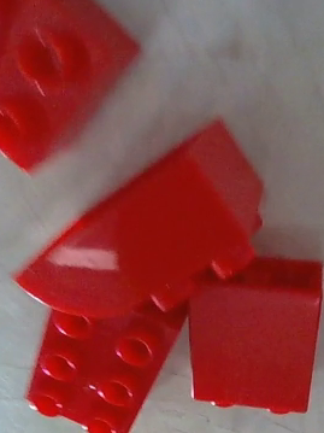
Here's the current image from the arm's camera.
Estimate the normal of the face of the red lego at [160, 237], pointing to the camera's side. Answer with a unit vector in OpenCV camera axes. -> [-0.15, 0.37, -0.92]
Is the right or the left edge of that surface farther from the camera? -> left
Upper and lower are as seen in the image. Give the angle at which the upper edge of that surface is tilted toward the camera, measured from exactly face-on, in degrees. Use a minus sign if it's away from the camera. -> 24
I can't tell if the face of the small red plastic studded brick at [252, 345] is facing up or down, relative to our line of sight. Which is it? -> down
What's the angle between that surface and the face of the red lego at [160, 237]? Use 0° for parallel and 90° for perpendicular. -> 7 degrees
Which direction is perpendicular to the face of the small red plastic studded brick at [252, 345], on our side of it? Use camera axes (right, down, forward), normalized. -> [-0.26, 0.38, -0.89]
